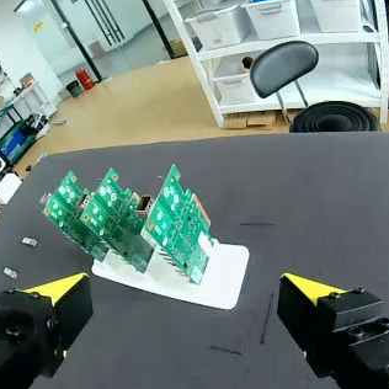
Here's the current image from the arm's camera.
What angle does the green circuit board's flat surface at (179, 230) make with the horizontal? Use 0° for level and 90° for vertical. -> 90°
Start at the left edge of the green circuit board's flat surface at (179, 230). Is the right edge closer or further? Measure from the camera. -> further
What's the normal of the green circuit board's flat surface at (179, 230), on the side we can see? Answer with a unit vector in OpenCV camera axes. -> (0.88, 0.03, -0.47)
